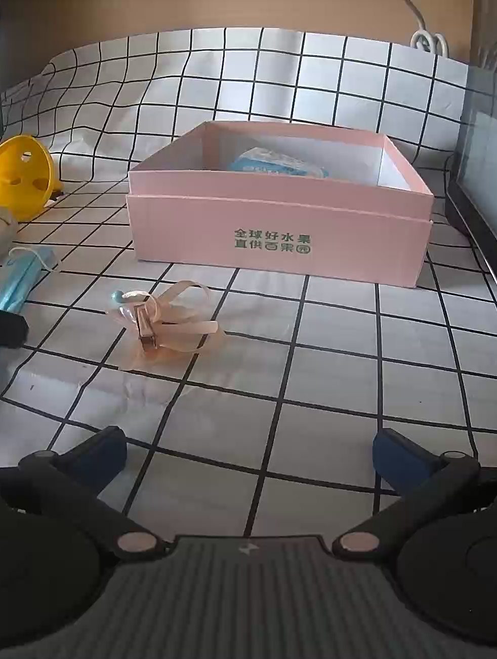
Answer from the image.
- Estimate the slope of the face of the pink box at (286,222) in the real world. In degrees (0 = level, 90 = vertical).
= 87 degrees
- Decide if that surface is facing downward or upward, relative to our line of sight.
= downward
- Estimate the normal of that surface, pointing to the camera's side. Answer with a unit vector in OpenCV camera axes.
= [-0.18, 0.62, -0.76]
